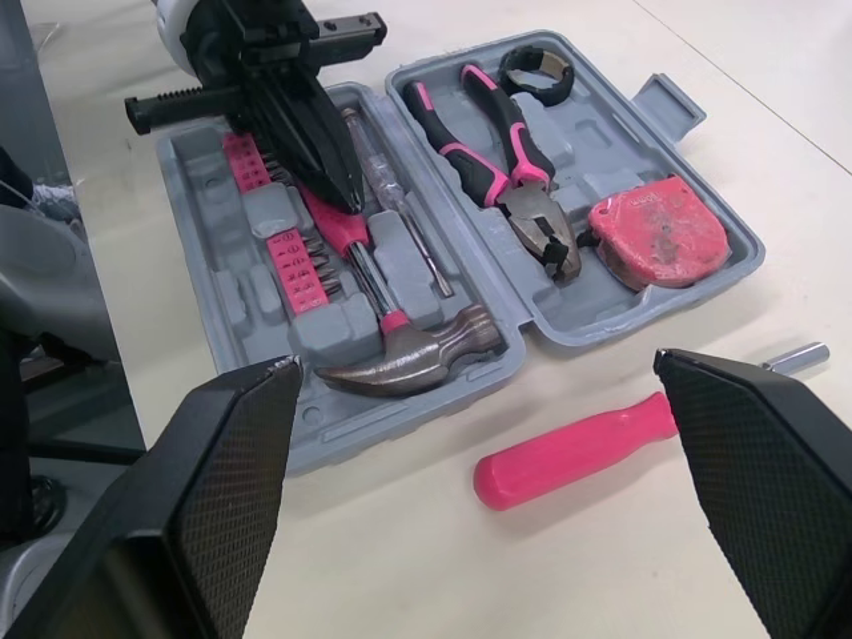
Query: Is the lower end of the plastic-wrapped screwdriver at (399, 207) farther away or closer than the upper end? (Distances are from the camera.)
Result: Closer
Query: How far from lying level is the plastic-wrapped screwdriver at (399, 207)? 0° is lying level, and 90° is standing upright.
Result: 2°
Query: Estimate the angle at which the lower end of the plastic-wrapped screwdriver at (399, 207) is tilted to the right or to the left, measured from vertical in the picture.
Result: 30° right
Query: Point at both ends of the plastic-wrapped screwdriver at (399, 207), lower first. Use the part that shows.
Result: (450, 296) and (343, 110)
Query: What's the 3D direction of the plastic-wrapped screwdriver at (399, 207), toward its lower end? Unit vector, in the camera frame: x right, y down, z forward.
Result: (0.43, 0.80, -0.43)
